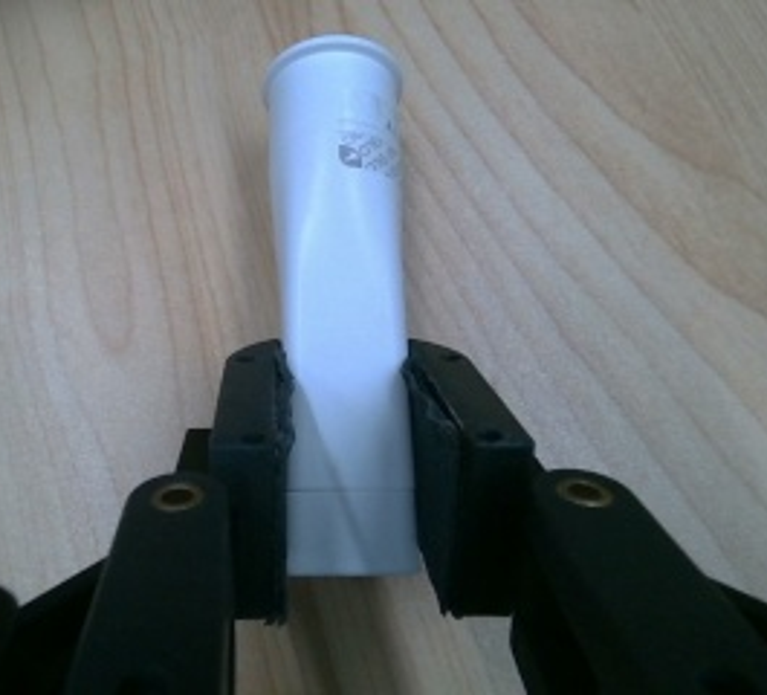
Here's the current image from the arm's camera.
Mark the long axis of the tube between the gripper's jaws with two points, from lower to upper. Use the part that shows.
(357, 573) and (329, 35)
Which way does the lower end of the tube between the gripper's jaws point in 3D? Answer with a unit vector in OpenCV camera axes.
(0.07, 0.96, -0.26)
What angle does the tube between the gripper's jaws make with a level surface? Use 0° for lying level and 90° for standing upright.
4 degrees
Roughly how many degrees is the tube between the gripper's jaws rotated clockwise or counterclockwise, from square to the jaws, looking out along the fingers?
2 degrees counterclockwise
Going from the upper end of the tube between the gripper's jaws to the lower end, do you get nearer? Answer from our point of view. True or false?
true
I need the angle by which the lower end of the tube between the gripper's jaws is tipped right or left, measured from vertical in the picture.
3 degrees right
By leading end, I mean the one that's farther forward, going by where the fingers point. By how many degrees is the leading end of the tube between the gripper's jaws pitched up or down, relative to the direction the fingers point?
57 degrees up
